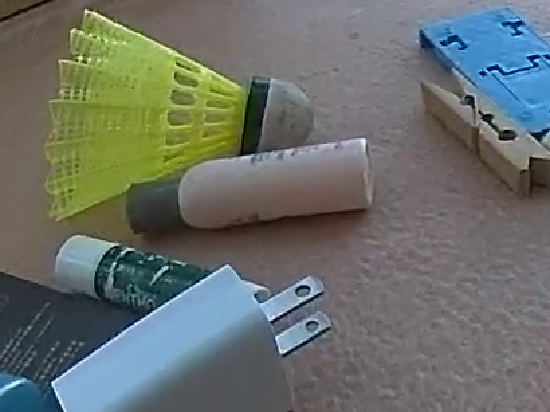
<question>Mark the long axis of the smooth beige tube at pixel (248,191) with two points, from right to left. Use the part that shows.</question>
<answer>(371,173) and (126,216)</answer>
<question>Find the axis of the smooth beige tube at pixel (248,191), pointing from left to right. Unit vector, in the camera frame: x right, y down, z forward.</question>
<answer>(0.96, -0.11, -0.27)</answer>
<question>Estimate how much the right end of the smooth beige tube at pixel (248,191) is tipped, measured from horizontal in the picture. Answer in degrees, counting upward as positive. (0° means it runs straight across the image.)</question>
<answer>10</answer>
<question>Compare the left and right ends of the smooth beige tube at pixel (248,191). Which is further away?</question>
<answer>Left</answer>
